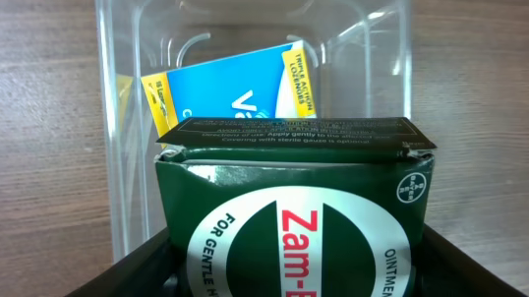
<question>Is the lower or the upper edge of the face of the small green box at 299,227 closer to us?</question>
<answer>the upper edge</answer>
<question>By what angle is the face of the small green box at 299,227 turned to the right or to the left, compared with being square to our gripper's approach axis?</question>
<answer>1° to the left</answer>
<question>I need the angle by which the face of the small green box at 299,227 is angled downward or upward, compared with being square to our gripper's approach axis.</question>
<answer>8° upward</answer>
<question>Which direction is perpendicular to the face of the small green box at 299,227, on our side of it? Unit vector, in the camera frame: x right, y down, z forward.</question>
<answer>(-0.14, 0.39, -0.91)</answer>
